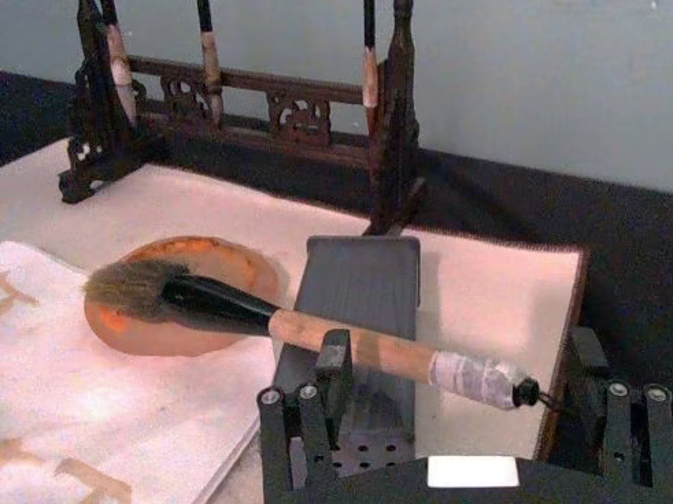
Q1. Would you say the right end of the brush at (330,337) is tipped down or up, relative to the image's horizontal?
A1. down

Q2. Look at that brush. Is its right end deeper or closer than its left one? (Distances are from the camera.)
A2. closer

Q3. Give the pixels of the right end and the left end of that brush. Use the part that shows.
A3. (552,397) and (91,271)

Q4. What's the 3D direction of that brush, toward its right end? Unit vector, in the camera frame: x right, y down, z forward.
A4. x=0.74, y=0.13, z=-0.66

